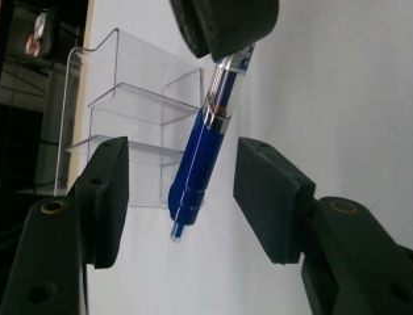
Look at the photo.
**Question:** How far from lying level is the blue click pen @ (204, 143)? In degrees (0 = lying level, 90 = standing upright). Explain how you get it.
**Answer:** Ends: upper (236, 40); lower (173, 239)
Axis, lower to upper (right, down, forward): (0.30, -0.92, -0.24)
Up: (-0.69, -0.14, -0.71)
Result: 6°

